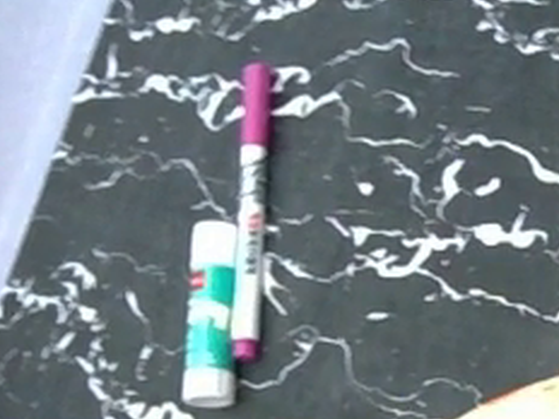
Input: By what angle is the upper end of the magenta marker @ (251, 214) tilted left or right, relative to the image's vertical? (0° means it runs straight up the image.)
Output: 3 degrees right.
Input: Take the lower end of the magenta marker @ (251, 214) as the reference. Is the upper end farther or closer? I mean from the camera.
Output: Farther.
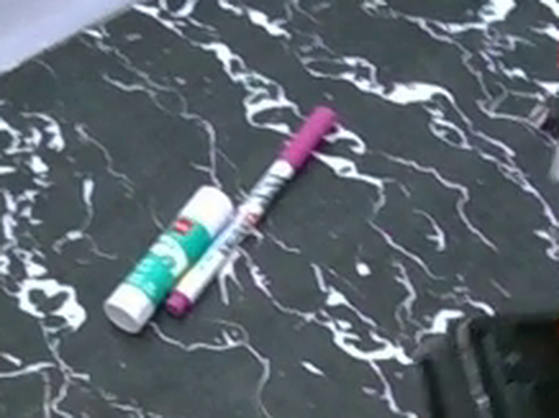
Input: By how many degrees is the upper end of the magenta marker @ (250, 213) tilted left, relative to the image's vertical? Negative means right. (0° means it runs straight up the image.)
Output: -37
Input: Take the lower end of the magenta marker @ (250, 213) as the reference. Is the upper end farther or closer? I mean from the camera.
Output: Farther.
